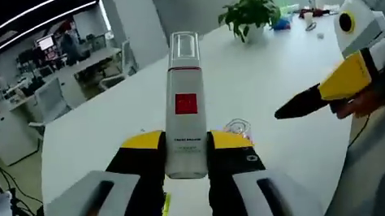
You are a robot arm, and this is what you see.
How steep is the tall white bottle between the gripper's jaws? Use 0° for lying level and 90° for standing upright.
33°
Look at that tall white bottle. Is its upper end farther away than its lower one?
yes
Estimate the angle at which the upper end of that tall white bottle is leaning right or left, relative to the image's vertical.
0°
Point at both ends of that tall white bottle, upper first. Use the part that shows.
185,32 and 185,178
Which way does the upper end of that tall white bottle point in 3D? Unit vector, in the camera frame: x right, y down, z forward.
(-0.02, -0.95, 0.31)
